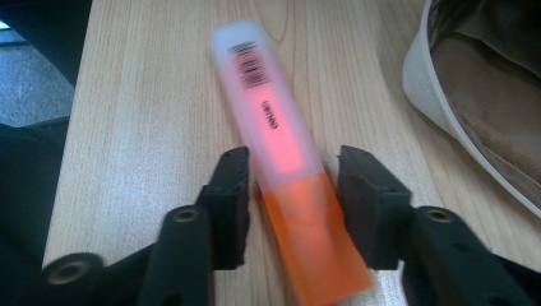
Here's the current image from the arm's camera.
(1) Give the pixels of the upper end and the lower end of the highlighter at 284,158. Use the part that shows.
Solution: 232,22 and 338,300
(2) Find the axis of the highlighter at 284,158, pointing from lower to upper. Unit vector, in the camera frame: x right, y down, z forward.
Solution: (-0.32, -0.89, 0.32)
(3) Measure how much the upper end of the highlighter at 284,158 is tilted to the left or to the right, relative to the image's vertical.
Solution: left by 21 deg
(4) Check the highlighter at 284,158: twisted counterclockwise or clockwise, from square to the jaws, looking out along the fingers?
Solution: CCW
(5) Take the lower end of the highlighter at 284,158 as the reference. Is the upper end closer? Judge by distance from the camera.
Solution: no
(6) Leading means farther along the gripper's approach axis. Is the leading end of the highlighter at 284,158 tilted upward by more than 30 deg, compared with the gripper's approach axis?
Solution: yes
